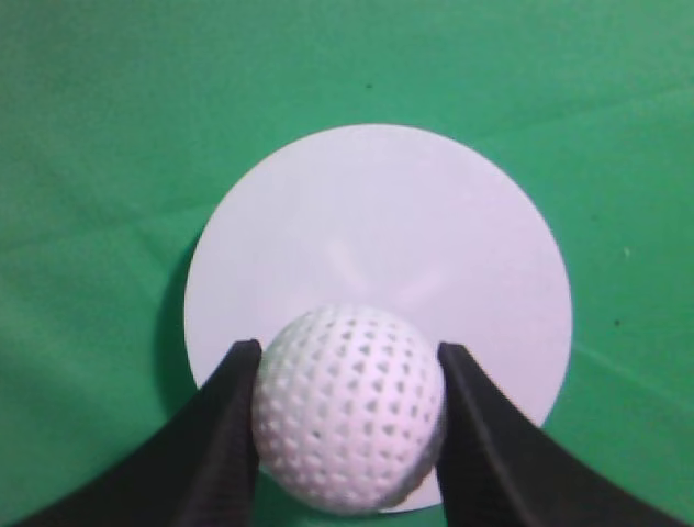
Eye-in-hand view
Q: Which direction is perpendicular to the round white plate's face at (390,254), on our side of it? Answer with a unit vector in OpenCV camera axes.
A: [-0.05, 0.02, -1.00]
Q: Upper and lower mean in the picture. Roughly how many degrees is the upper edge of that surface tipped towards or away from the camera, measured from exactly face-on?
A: 0°
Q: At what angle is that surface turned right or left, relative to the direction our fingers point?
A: 3° left
